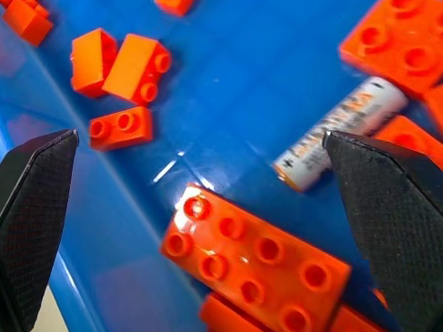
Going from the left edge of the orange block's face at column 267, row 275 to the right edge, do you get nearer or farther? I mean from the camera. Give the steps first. Normal (right, down, forward): (-0.33, -0.23, -0.91)
Result: nearer
